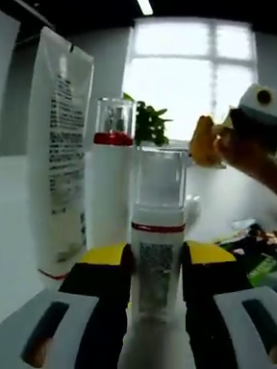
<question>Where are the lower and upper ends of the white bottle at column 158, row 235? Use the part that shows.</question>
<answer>column 155, row 321 and column 160, row 147</answer>
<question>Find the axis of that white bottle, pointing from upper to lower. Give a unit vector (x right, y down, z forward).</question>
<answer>[-0.01, 0.99, 0.17]</answer>
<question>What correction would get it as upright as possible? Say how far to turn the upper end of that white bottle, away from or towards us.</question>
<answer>turn it towards us by 2°</answer>
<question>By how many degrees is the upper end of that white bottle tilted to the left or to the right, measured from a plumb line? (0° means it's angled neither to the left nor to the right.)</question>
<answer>to the left by 4°</answer>
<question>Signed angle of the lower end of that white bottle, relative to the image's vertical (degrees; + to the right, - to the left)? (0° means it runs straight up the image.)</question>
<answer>-1</answer>
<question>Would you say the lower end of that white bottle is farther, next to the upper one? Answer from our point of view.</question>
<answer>yes</answer>
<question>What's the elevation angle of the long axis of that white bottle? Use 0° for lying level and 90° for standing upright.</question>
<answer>86°</answer>
